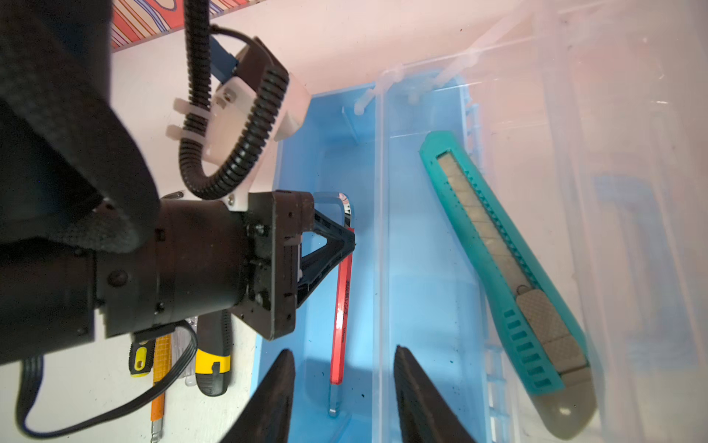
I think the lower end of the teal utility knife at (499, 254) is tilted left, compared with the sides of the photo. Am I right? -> Nope
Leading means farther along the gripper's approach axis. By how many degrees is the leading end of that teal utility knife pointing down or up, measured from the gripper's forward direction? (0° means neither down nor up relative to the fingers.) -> 40 degrees up
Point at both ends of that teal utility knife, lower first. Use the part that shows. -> (599, 437) and (431, 132)
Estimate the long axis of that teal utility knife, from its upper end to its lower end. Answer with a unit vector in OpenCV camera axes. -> [0.33, 0.88, -0.35]
